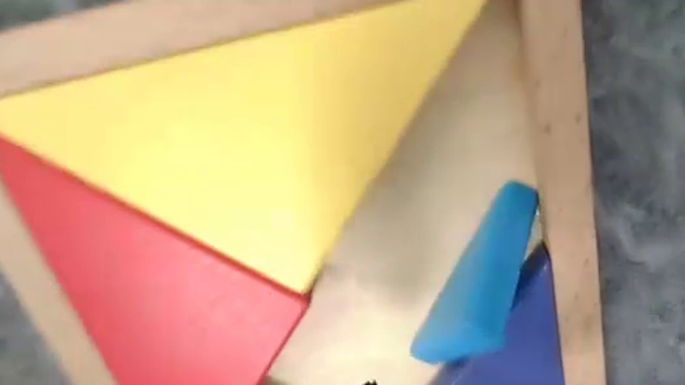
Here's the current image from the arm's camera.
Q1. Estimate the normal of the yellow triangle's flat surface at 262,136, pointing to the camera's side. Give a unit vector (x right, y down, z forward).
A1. (-0.12, 0.28, -0.95)

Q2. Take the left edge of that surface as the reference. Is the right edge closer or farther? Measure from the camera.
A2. Closer

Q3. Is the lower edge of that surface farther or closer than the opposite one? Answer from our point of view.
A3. Farther

